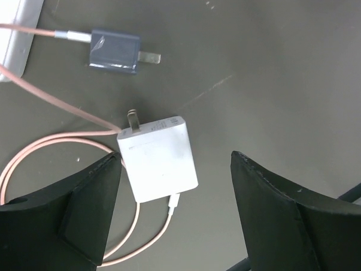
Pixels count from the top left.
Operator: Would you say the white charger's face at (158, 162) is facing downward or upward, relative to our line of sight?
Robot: down
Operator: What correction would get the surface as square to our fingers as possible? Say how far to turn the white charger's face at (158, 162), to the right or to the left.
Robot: turn it left by 11°
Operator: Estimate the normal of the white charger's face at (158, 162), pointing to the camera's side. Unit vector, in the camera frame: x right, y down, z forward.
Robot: [0.16, 0.27, -0.95]
